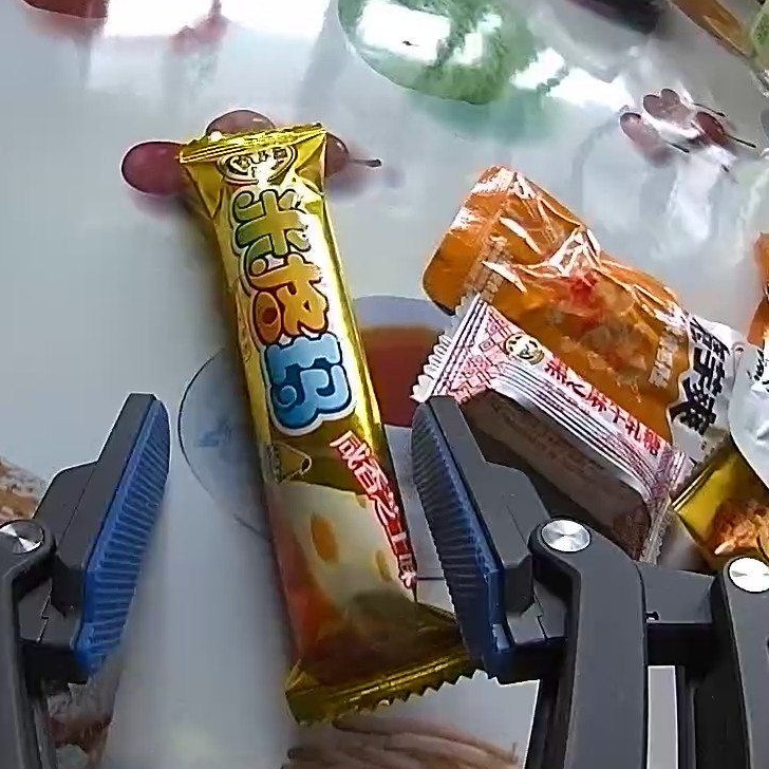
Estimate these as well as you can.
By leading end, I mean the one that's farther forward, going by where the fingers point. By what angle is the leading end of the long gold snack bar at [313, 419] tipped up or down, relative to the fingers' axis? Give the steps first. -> Ends: upper [247, 127]; lower [379, 707]
Axis, lower to upper (right, down, forward): (-0.26, -0.91, 0.32)
Fingers: (-0.15, -0.46, 0.88)
Result: 42° up
